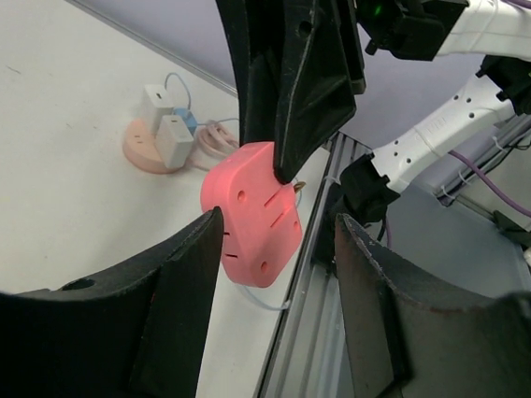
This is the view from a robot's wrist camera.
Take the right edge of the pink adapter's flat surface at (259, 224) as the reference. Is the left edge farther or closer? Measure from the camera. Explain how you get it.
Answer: Normal (right, down, forward): [0.82, 0.04, -0.58]
Result: closer
